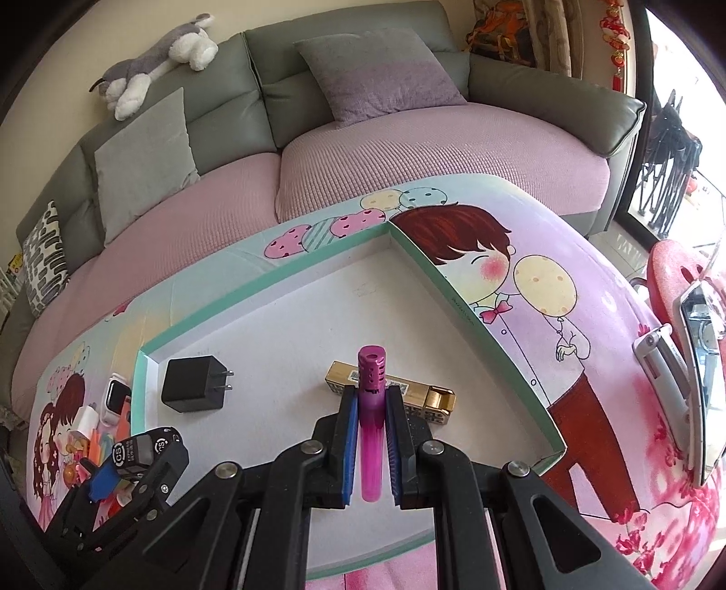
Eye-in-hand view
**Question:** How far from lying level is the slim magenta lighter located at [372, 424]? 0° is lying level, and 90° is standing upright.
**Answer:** 50°.

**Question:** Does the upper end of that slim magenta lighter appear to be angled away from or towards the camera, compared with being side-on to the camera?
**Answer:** Towards.

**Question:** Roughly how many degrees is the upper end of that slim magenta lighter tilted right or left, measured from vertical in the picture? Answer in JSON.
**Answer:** {"direction": "none", "degrees": 0}

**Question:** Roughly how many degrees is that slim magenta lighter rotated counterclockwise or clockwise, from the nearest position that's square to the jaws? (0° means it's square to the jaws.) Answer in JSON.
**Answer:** {"direction": "counterclockwise", "degrees": 1}

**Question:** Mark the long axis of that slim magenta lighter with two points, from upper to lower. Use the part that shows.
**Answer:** [372, 345] and [372, 502]

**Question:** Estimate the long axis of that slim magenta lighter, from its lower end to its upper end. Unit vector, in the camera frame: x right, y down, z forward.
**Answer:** (-0.02, -0.99, -0.17)

